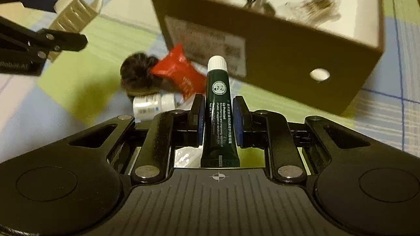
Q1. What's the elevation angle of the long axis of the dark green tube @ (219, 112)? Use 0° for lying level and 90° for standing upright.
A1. 16 deg.

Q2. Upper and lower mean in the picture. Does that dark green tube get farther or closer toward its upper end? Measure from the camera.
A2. Farther.

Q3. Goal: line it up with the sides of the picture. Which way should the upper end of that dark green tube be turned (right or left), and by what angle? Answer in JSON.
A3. {"turn": "right", "degrees": 2}

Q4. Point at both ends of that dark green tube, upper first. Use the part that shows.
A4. (217, 55) and (221, 168)

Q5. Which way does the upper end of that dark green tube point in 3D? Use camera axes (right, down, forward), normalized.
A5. x=0.00, y=-0.76, z=0.65

